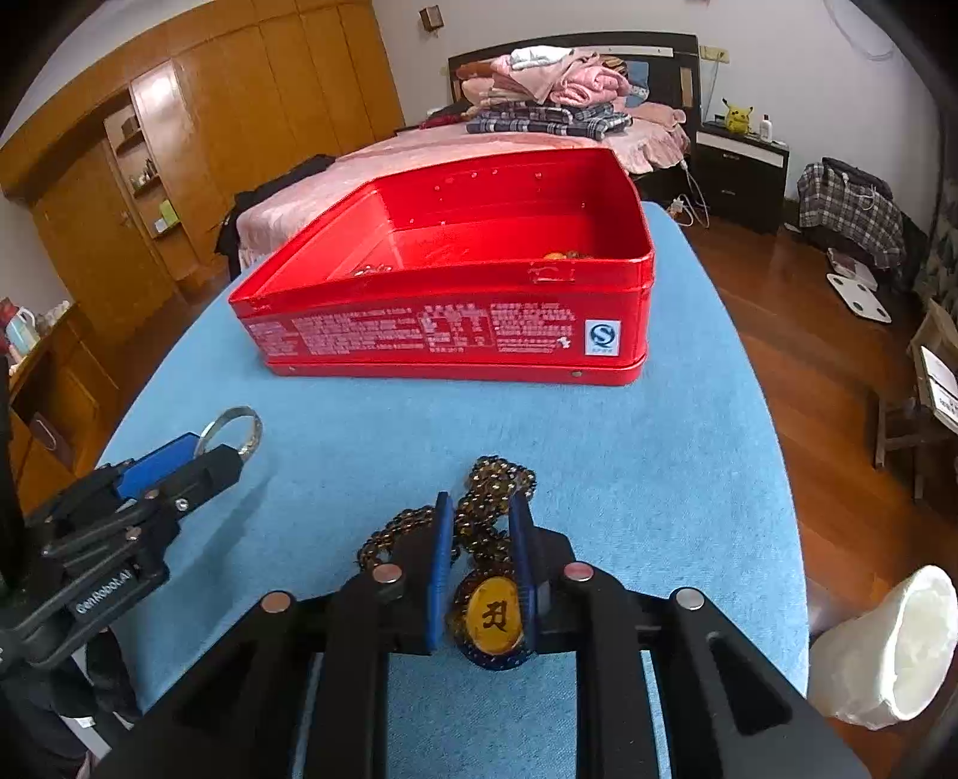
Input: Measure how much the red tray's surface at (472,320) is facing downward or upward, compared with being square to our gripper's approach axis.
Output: Down by 37°
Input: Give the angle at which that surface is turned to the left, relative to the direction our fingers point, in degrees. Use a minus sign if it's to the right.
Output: 16
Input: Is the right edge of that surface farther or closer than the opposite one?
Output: Closer
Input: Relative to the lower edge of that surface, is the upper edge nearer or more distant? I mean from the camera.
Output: Nearer
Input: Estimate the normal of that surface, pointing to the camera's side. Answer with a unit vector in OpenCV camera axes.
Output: (-0.23, 0.73, -0.64)
